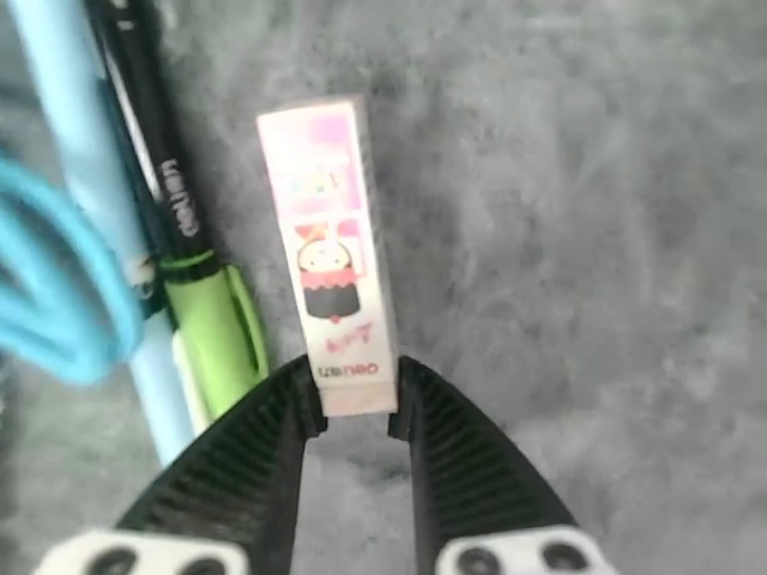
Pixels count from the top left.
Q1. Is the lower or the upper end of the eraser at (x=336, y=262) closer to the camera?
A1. Upper.

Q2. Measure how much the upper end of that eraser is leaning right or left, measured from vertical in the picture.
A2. 9° left.

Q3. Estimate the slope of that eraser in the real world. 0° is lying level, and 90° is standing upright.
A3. 3°.

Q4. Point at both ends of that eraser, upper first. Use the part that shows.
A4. (x=312, y=101) and (x=359, y=417)

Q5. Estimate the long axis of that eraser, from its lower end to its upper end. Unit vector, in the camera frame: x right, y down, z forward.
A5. [-0.10, -0.89, -0.45]

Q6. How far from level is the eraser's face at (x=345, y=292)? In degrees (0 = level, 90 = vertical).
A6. 4°.

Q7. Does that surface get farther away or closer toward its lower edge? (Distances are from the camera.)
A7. Farther away.

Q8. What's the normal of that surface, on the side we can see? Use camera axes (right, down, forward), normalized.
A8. [-0.05, 0.47, -0.88]

